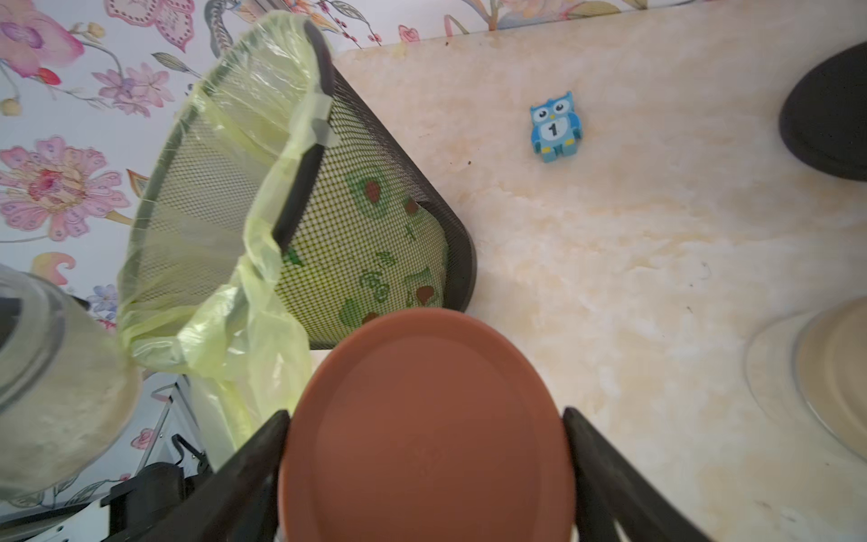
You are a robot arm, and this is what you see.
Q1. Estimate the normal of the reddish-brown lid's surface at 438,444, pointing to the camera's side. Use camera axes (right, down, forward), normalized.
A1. (-0.01, -0.25, -0.97)

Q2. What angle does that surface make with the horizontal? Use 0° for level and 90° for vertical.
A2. 28°

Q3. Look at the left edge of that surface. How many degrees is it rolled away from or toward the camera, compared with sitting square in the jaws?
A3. Away from the camera by 2°

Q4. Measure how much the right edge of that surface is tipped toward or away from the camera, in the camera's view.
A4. 0°

